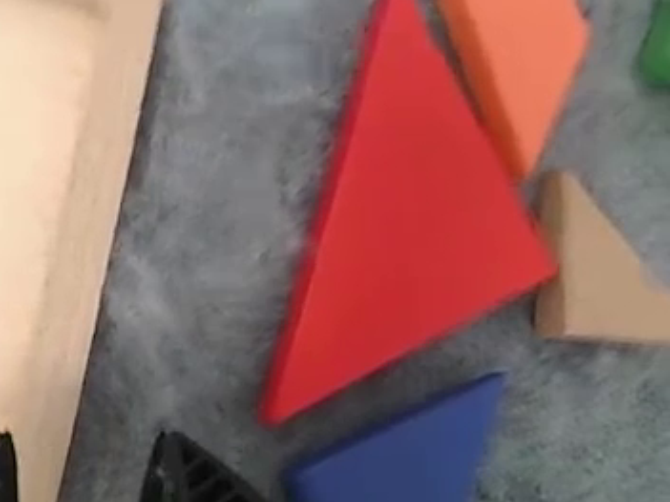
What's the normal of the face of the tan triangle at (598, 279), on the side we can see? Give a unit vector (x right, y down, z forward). x=0.42, y=-0.20, z=-0.88
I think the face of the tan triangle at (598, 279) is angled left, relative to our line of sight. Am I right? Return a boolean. False
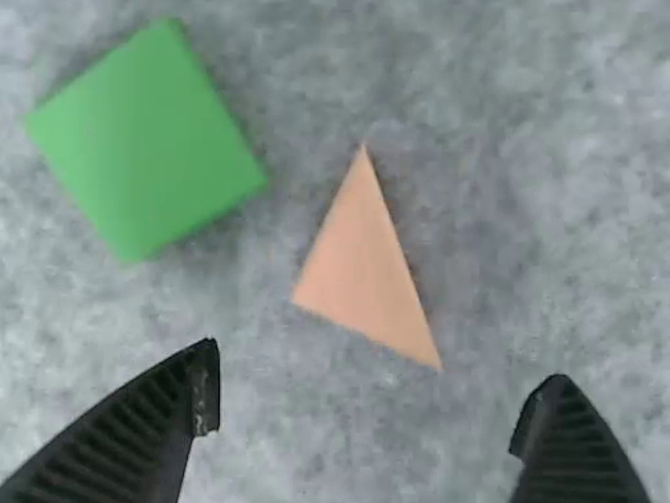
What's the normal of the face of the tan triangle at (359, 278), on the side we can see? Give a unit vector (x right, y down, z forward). x=0.02, y=0.32, z=-0.95
